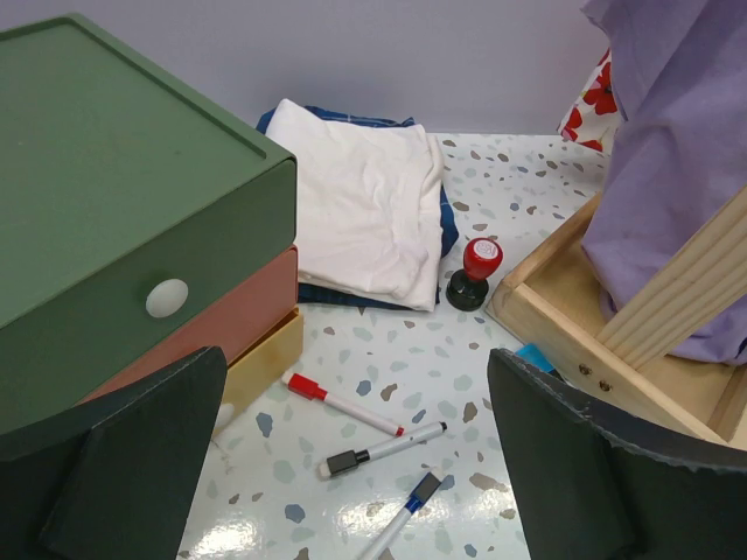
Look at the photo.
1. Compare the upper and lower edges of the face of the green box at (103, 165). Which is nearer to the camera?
Lower.
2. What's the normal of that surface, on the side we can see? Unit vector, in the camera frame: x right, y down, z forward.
x=0.12, y=-0.60, z=-0.79
